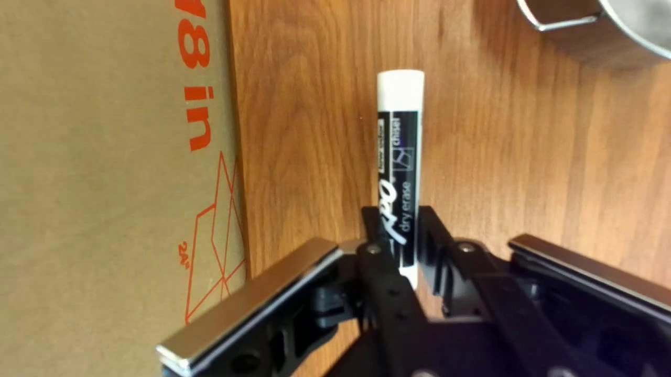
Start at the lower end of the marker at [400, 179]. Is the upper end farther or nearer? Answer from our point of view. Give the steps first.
Ends: upper [399, 69]; lower [401, 287]
Axis, lower to upper (right, down, forward): [-0.05, -0.97, -0.25]
Result: nearer
